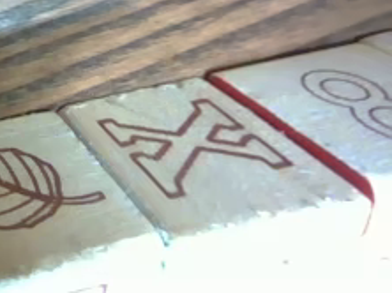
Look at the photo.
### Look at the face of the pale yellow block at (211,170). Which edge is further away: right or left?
right

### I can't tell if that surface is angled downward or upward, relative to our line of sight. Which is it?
up

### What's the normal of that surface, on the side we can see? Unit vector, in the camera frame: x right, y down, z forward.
[0.20, -0.73, -0.65]

